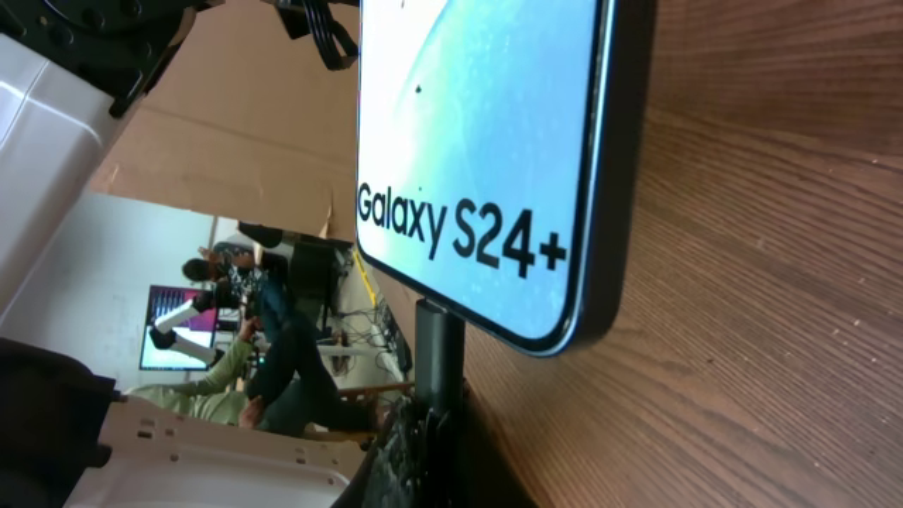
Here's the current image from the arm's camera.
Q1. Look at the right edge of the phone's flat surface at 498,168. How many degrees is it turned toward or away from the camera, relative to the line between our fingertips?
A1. 50° toward.

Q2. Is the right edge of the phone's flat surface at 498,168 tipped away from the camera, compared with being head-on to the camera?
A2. No.

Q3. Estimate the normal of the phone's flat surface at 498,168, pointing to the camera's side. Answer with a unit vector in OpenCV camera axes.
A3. [-0.77, 0.01, -0.64]

